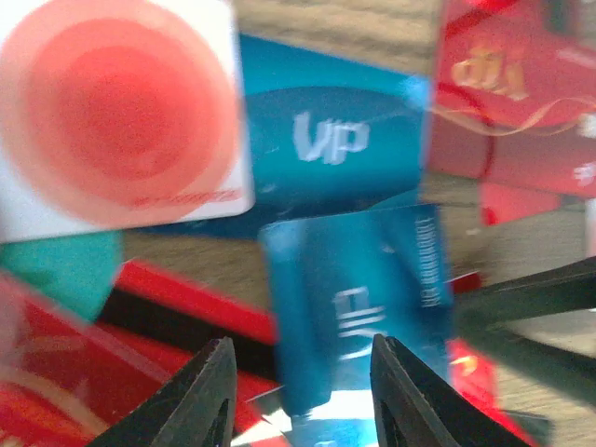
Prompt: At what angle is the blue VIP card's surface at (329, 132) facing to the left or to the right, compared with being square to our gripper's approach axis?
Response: 20° to the right

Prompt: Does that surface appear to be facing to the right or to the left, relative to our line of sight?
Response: to the right

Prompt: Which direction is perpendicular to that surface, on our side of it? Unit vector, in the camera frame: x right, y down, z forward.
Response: x=0.32, y=0.08, z=-0.94

